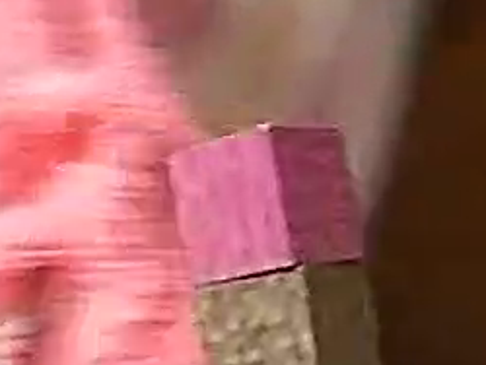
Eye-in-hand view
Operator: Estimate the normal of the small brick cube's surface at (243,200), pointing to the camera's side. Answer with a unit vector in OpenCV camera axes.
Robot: (-0.63, -0.01, -0.78)
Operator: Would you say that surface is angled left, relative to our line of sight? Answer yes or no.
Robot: Yes
